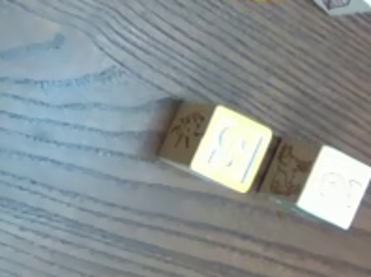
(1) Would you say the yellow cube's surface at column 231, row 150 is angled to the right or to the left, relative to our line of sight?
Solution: Right
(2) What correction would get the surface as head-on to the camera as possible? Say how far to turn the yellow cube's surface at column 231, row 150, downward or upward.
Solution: Turn it 9° up
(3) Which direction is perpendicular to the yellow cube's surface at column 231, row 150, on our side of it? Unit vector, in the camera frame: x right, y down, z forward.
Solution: x=0.47, y=0.12, z=-0.87
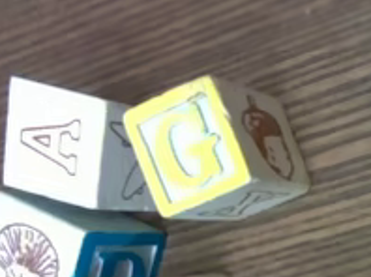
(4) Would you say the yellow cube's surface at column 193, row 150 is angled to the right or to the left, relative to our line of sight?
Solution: Left
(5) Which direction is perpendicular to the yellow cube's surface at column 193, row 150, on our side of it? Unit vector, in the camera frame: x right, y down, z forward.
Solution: x=-0.63, y=-0.09, z=-0.77
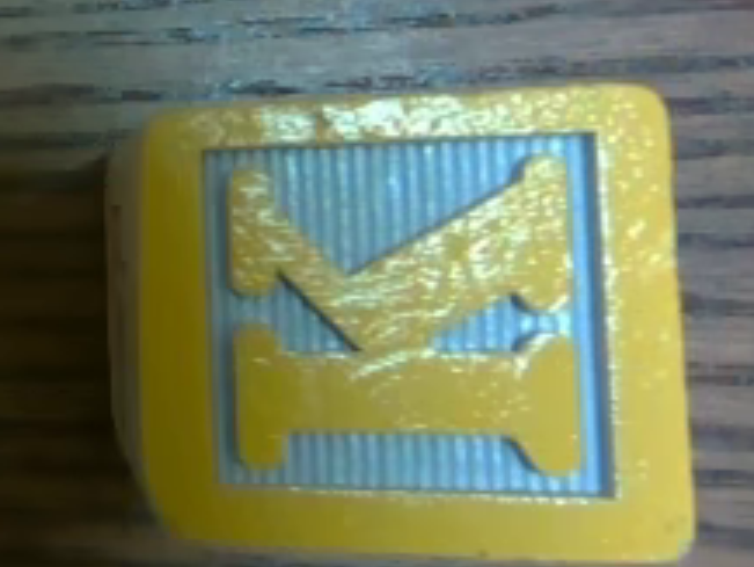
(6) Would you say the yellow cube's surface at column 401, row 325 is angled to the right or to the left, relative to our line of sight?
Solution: Right
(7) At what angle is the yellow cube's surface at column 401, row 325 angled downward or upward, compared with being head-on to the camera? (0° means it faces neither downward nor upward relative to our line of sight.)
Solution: 4° down
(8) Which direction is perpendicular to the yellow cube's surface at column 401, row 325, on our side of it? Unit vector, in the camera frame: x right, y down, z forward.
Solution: x=0.24, y=0.04, z=-0.97
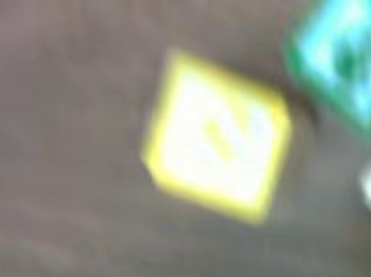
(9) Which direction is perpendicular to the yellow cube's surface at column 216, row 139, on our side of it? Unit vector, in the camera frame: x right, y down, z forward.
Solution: x=-0.38, y=-0.03, z=-0.92
